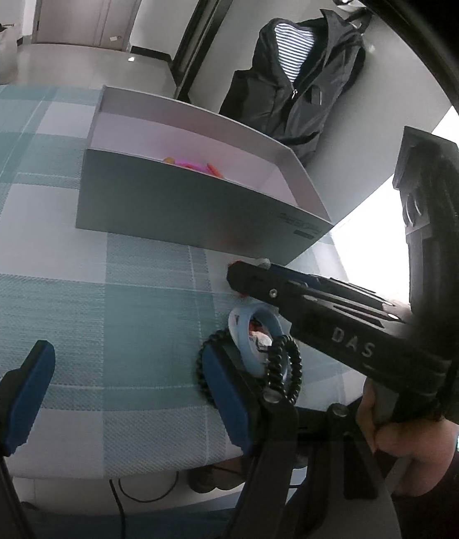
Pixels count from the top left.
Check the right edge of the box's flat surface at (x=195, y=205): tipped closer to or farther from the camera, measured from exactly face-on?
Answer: Farther
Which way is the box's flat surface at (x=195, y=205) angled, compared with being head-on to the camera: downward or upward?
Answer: Down
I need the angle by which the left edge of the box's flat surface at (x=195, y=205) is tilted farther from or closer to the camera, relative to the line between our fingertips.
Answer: Farther by 1°
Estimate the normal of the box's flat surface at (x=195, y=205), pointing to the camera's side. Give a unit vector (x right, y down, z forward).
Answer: [0.17, 0.87, -0.46]
